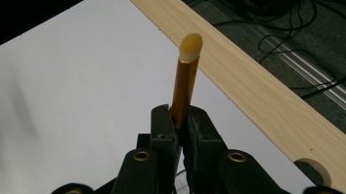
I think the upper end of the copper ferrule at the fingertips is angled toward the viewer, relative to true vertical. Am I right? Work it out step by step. Ends: upper x=189, y=56; lower x=177, y=128
Axis, lower to upper (right, down, forward): [0.11, -0.82, -0.56]
Up: [-0.08, -0.49, -0.87]
Result: No
